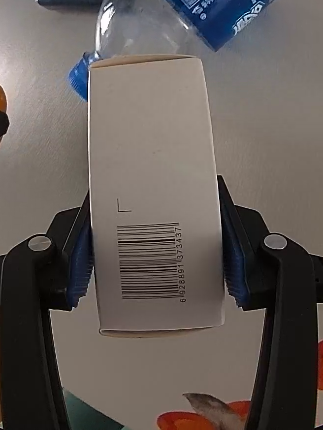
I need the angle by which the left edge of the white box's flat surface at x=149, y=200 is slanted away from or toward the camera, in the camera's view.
4° away from the camera
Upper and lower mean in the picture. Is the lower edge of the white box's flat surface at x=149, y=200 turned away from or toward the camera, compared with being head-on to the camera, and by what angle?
1° away from the camera
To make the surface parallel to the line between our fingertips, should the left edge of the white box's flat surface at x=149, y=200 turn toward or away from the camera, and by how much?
turn it 2° toward the camera
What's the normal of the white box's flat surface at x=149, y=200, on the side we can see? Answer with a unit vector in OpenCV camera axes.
x=-0.03, y=0.07, z=-1.00
